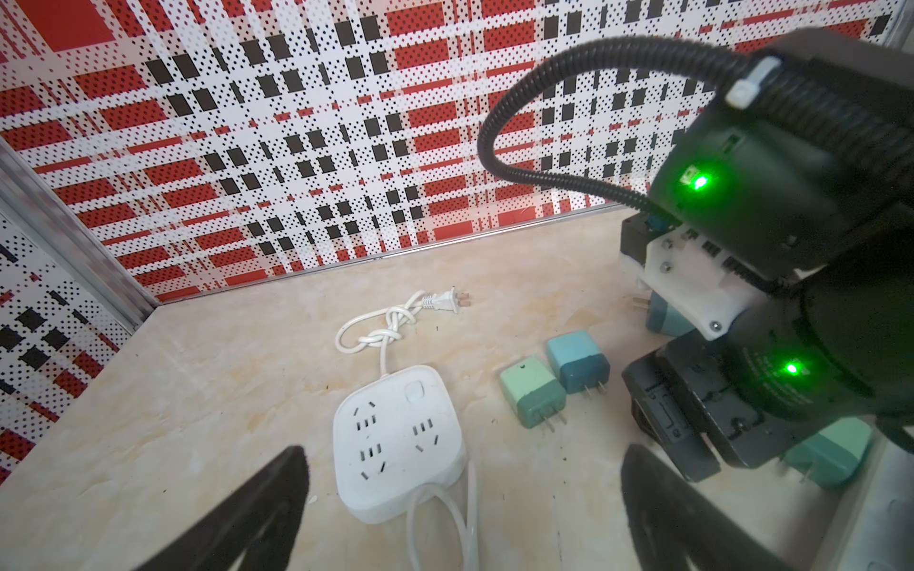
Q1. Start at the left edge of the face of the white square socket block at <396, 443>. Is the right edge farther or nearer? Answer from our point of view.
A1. Nearer

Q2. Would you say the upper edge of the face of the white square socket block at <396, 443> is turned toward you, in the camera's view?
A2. Nope

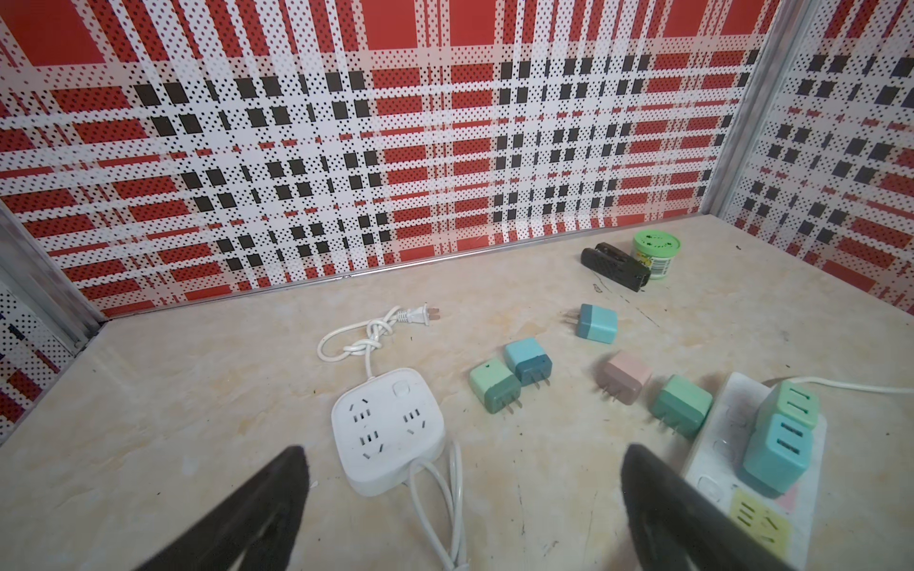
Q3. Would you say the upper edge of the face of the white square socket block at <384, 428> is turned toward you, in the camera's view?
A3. Nope

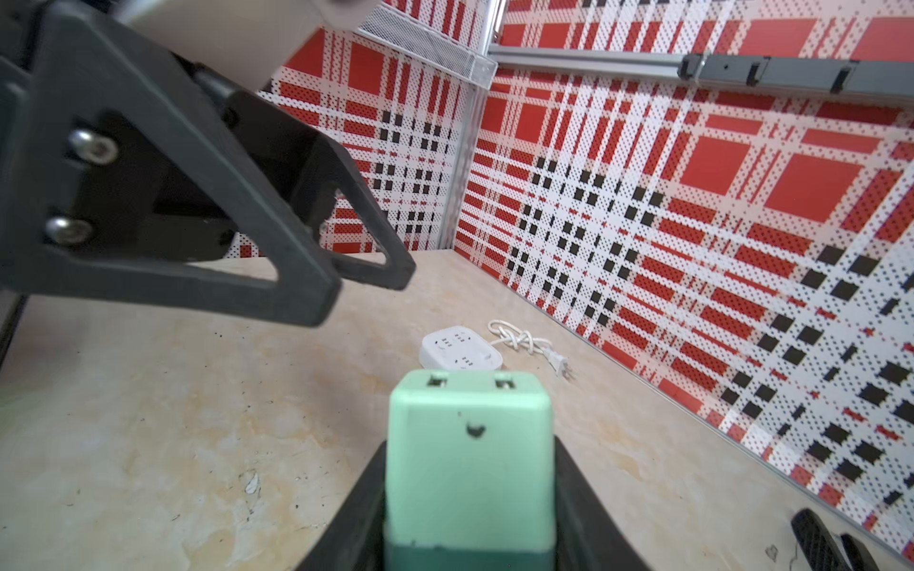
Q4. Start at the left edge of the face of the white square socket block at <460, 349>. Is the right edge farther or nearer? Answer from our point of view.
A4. Farther

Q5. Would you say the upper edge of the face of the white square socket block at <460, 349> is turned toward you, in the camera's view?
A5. Nope

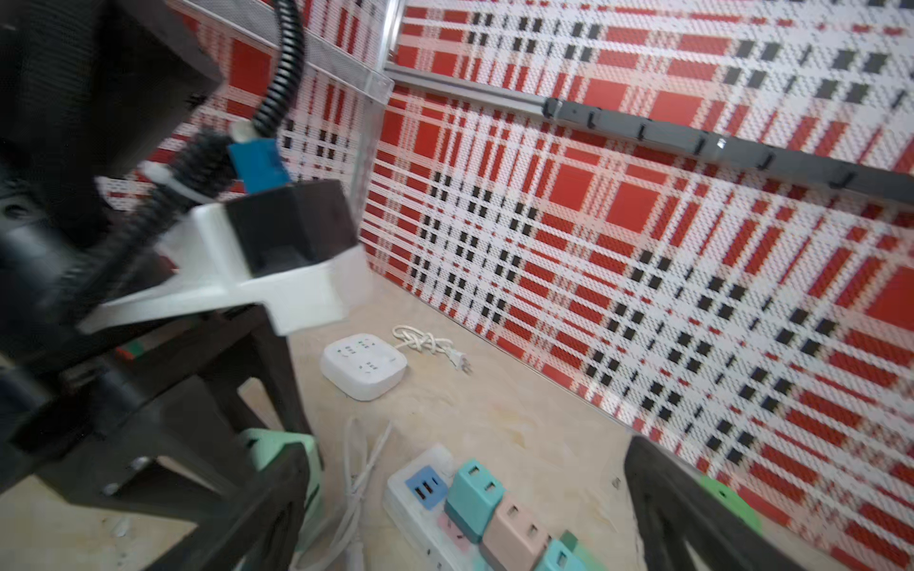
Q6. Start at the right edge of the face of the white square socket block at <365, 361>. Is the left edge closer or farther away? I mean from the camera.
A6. Closer

